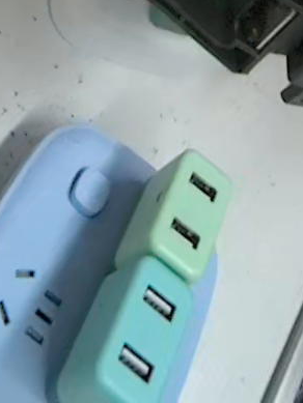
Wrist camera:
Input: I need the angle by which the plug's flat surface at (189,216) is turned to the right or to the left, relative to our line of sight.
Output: 30 deg right.
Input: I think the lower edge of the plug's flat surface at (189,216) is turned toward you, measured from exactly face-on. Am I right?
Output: Yes.
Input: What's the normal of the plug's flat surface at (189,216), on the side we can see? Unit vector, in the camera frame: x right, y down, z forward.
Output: [0.44, -0.25, -0.86]
